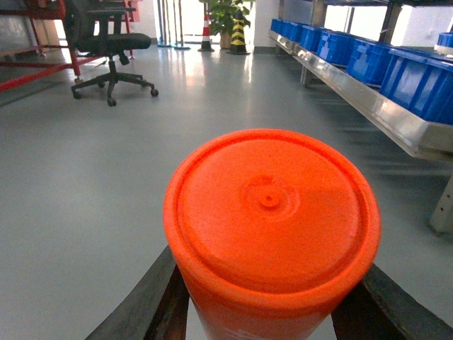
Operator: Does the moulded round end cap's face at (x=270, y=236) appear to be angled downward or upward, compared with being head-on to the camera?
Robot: Up.
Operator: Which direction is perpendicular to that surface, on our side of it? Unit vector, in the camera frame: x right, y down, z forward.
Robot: [0.01, -0.41, -0.91]
